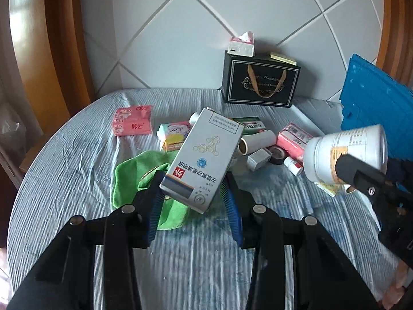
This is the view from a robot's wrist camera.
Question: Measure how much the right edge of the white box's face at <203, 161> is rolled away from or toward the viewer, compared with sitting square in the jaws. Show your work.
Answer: Normal (right, down, forward): [0.05, -0.29, -0.95]
Line between the fingertips: [1.00, 0.00, 0.09]
Result: 2 deg toward

